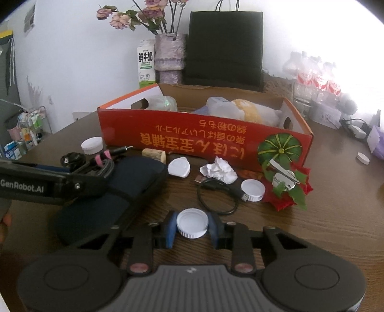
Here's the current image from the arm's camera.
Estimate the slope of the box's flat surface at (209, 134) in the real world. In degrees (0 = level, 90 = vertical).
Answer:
88 deg
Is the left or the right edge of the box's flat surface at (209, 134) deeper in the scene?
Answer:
the left edge
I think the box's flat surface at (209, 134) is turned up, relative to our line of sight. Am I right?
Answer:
no
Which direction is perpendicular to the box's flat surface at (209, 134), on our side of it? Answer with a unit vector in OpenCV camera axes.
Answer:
(-0.31, 0.54, -0.78)
